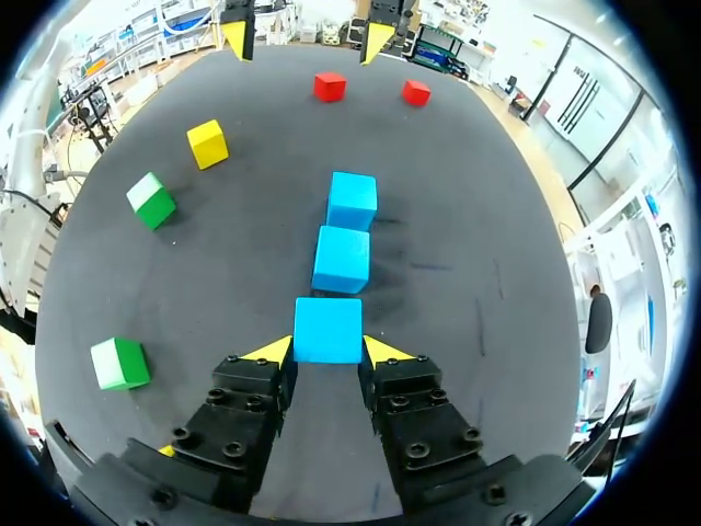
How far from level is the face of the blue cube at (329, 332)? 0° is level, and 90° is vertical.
3 degrees
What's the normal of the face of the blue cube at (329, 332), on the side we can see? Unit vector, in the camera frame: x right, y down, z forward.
(0.13, -0.37, -0.92)
